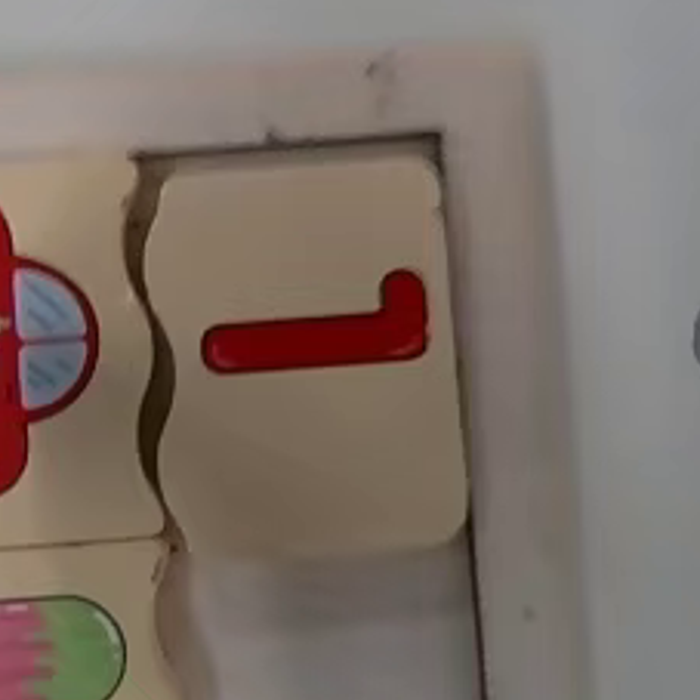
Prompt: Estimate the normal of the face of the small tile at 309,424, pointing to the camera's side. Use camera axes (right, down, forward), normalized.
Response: [0.09, 0.02, -1.00]

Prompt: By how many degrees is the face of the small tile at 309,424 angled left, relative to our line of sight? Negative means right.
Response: -3

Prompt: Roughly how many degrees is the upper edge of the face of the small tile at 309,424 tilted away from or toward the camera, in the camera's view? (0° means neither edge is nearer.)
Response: toward by 4 deg

